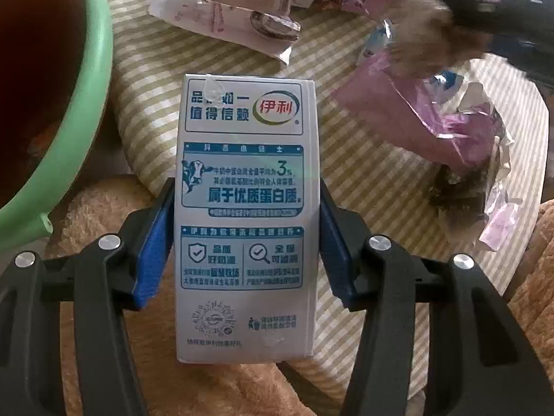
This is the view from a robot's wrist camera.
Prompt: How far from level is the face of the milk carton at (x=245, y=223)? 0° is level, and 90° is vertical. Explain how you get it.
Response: Normal (right, down, forward): [0.18, 0.02, -0.98]
Up: [0.31, -0.10, -0.95]
Result: 10°

